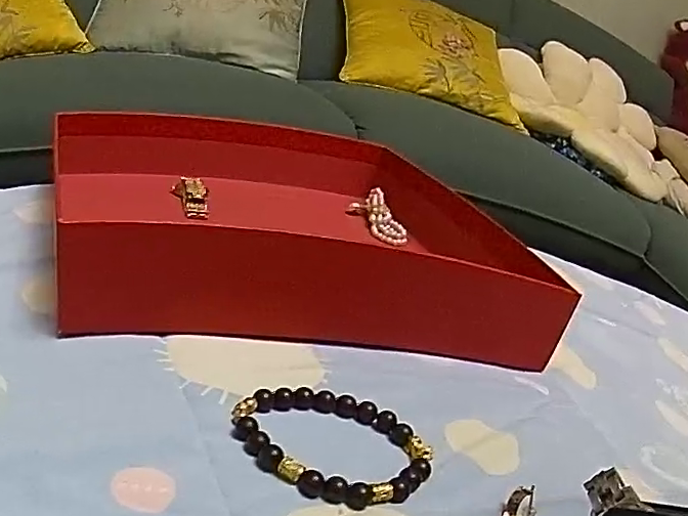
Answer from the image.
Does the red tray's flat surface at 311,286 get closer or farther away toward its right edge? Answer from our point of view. farther away
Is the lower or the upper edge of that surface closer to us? the upper edge
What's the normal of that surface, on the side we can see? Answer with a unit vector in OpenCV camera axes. (0.33, 0.45, -0.83)
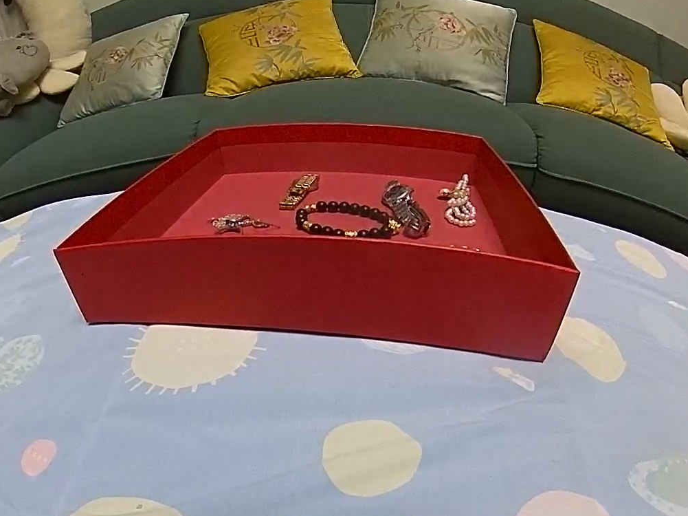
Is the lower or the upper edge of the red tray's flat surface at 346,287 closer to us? the upper edge
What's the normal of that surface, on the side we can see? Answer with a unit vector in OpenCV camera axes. (-0.12, 0.50, -0.86)
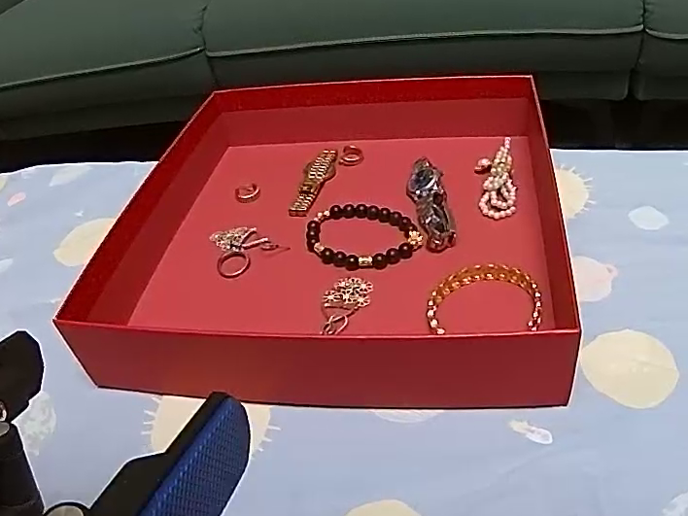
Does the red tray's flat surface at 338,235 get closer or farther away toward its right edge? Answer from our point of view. closer
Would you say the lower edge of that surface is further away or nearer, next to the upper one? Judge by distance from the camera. nearer
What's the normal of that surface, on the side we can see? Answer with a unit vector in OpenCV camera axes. (-0.17, -0.74, -0.65)
